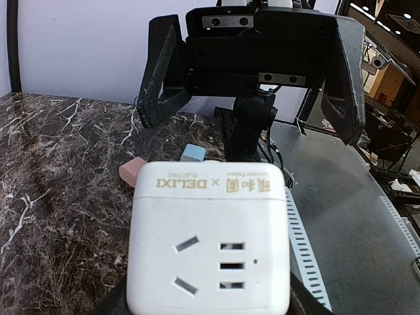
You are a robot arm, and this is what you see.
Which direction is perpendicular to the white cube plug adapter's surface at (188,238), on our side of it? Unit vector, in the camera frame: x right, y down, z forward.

(-0.01, -0.41, -0.91)

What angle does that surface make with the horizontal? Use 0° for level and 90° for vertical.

32°.

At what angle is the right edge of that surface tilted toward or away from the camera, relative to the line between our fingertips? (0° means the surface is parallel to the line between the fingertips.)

1° toward.

